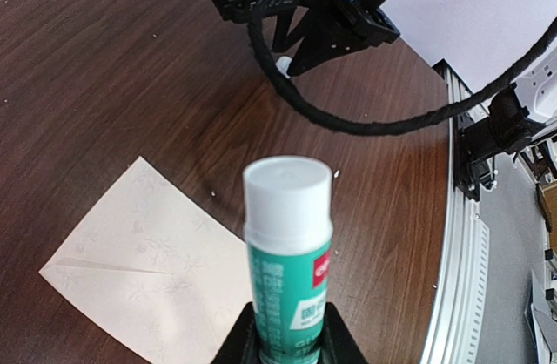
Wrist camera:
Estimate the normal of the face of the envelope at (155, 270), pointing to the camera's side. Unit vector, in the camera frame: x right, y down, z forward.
x=0.44, y=-0.32, z=-0.84
